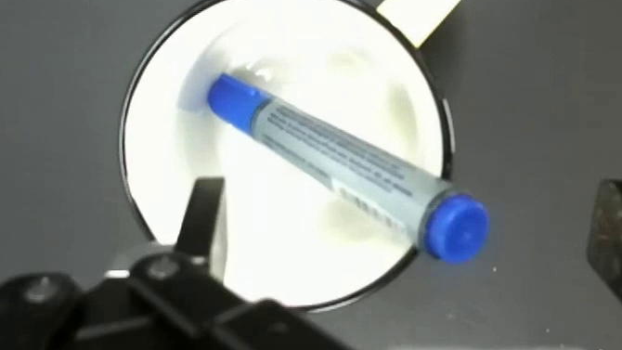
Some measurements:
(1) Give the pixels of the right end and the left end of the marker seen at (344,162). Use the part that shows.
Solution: (482,244) and (213,83)
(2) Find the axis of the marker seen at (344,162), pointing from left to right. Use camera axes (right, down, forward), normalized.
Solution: (0.56, 0.37, -0.74)
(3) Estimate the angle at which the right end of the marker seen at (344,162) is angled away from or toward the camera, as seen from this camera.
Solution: 49 degrees toward the camera
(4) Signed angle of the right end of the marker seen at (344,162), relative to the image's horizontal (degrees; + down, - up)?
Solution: 31
